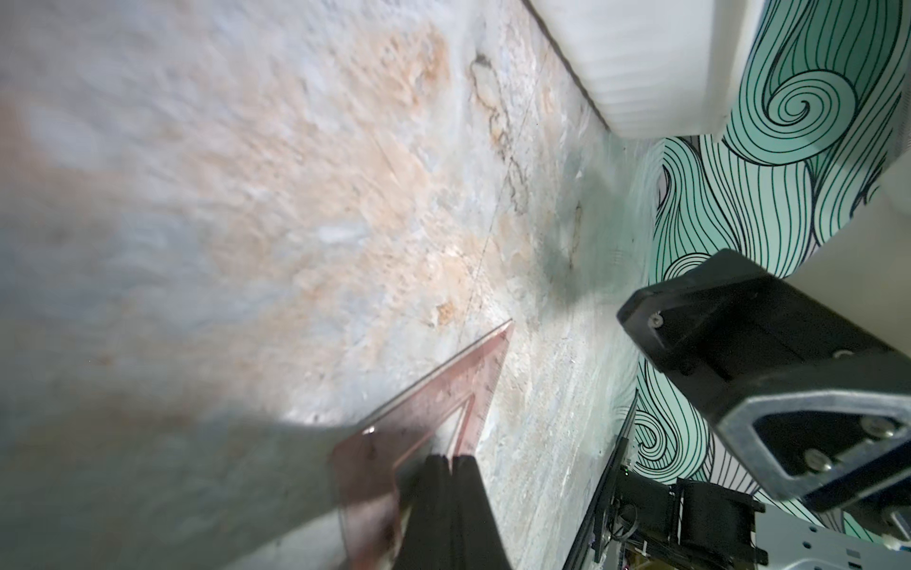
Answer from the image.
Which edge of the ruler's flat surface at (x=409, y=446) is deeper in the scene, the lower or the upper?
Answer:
lower
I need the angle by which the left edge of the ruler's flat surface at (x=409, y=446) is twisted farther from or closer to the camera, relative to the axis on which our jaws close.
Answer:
54 degrees closer
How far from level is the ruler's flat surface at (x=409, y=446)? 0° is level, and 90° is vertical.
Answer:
1 degree
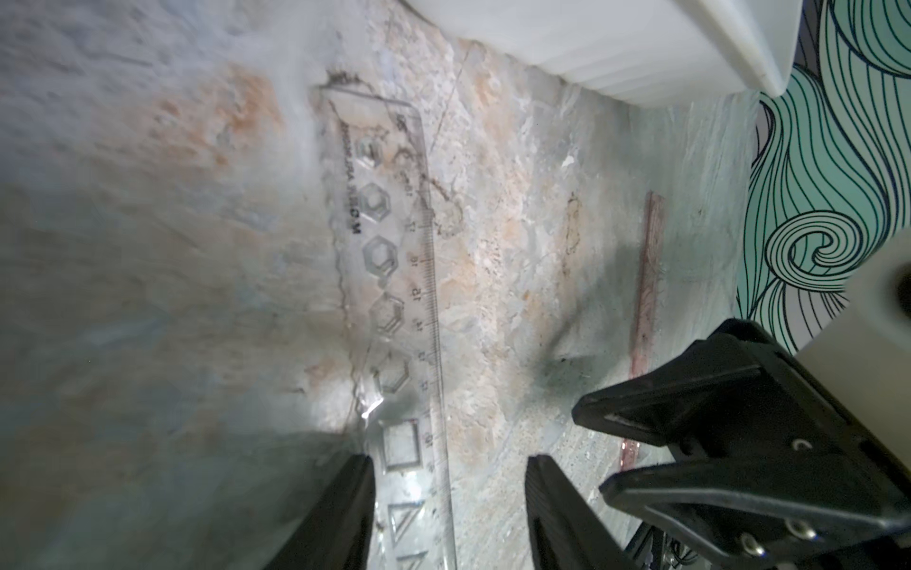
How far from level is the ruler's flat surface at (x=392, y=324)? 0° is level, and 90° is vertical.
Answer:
0 degrees
